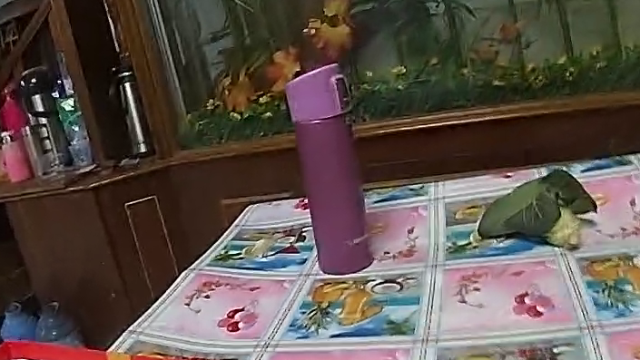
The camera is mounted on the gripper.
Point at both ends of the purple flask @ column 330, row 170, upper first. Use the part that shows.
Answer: column 312, row 67 and column 345, row 274
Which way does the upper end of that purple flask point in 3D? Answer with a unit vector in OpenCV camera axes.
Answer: [-0.15, -0.94, -0.29]
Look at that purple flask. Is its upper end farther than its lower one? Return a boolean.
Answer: False
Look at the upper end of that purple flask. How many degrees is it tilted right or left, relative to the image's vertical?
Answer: Left by 9 deg.
